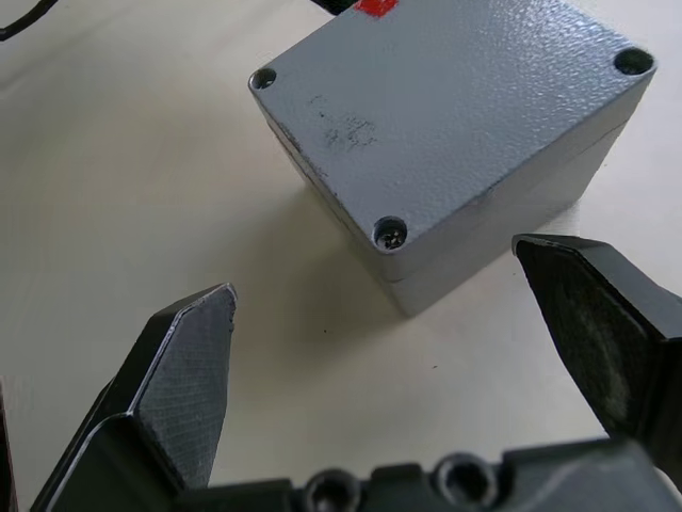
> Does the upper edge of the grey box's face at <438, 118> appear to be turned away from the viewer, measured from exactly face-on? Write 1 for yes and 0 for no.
1
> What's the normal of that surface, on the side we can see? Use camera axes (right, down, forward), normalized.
(-0.18, -0.38, -0.91)
